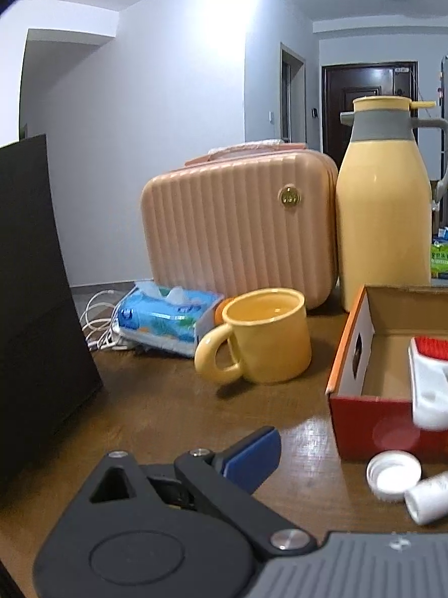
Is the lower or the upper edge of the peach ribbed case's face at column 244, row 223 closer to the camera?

upper

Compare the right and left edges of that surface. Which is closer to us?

right

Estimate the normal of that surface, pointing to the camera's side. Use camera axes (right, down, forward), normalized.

[-0.40, 0.38, -0.84]

